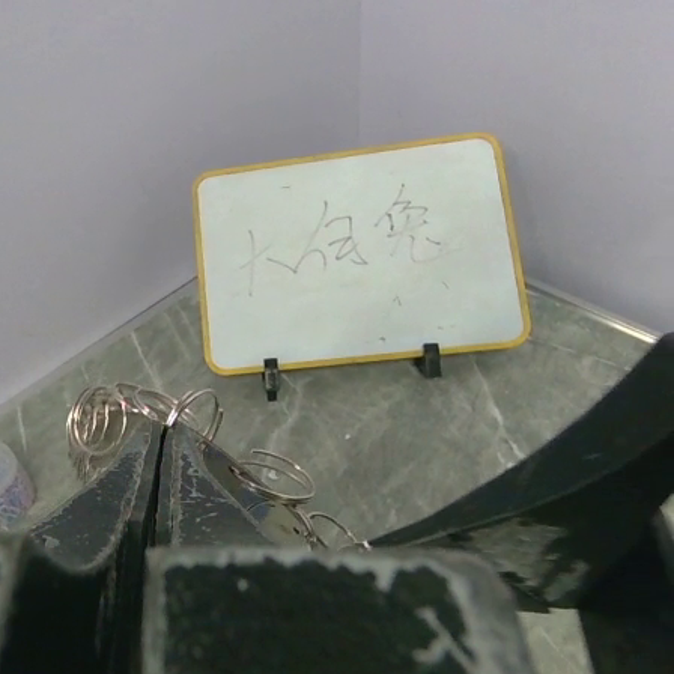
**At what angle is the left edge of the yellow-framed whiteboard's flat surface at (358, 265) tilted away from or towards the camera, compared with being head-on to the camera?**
Towards the camera by 6 degrees.

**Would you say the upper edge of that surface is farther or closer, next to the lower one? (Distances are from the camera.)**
Farther.

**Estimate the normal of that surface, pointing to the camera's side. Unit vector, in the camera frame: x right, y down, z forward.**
x=0.07, y=-0.19, z=-0.98

